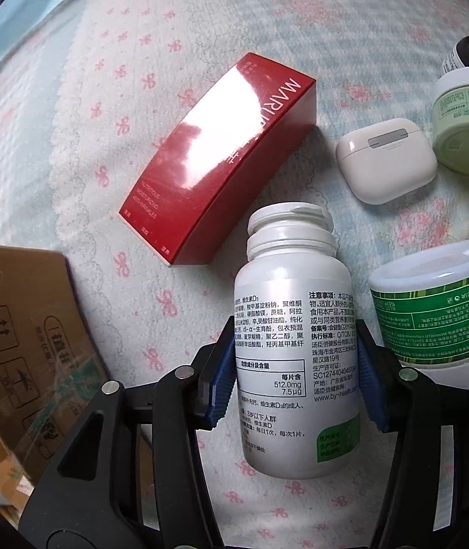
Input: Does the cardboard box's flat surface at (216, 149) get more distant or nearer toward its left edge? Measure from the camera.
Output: more distant
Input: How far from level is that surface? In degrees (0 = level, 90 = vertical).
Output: 4 degrees
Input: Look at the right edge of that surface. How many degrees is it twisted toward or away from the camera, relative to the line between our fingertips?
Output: 3 degrees away
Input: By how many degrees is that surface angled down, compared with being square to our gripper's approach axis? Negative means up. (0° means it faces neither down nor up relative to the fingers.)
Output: -14
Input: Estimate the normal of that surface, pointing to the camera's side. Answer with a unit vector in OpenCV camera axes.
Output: x=-0.18, y=0.06, z=-0.98
